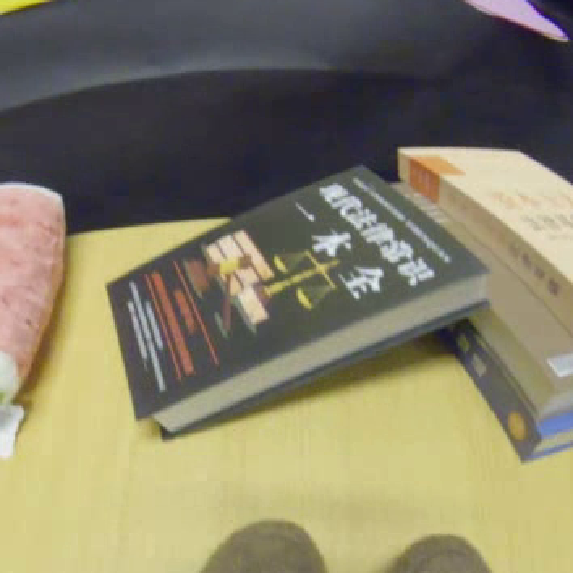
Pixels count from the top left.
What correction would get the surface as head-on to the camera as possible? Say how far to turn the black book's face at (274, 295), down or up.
Turn it down by 41 degrees.
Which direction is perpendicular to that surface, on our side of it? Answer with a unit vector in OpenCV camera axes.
(-0.33, -0.63, -0.71)
